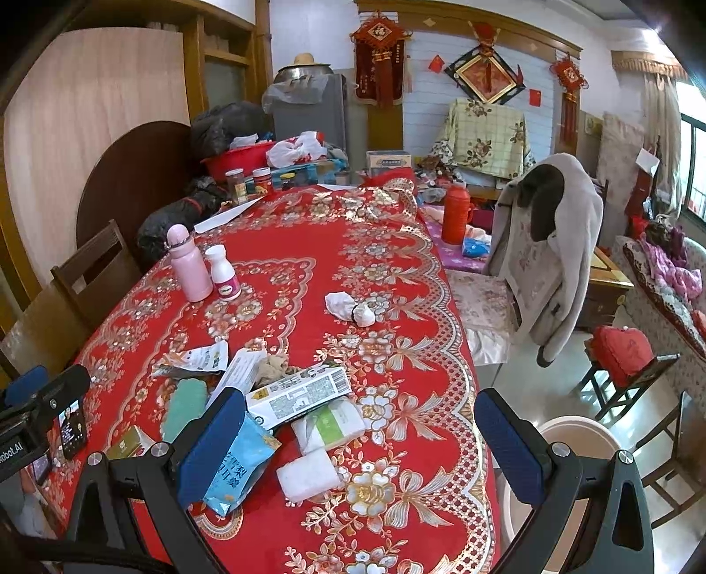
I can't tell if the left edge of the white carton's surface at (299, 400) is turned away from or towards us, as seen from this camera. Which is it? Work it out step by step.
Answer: Normal (right, down, forward): [0.38, -0.11, -0.92]
Result: Towards
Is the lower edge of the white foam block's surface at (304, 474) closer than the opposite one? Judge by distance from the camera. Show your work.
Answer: Normal (right, down, forward): [-0.04, -0.80, -0.59]
Result: Yes
